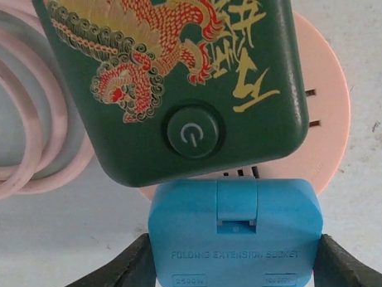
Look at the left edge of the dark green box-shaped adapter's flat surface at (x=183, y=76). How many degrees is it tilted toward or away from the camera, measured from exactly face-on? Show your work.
Normal (right, down, forward): x=-0.19, y=0.26, z=-0.95
Result: Away from the camera by 12°.
